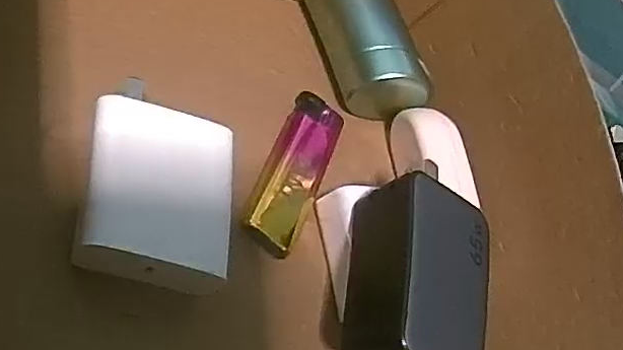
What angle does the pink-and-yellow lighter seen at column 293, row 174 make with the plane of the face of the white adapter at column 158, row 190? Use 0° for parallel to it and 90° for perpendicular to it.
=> 1 degree
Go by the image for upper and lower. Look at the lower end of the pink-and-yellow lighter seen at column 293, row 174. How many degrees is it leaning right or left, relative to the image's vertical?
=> left by 21 degrees
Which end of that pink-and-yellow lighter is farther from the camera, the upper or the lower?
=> the upper end
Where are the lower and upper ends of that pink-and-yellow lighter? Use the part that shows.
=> column 262, row 250 and column 321, row 98
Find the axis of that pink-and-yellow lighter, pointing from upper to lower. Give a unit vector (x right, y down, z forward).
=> [-0.33, 0.75, -0.57]
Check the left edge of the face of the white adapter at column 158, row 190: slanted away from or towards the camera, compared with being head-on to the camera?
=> towards the camera
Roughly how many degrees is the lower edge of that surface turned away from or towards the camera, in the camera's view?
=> towards the camera by 23 degrees
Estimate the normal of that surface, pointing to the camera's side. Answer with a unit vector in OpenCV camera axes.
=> [0.52, -0.39, -0.76]
